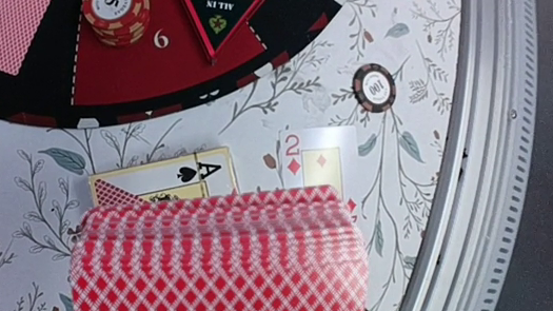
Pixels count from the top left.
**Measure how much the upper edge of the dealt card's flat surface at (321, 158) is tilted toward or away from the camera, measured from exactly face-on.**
0°.

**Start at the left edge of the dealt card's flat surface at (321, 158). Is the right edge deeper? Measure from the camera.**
Yes.

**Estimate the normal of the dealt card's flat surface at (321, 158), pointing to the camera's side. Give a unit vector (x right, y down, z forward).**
x=0.30, y=-0.01, z=-0.95

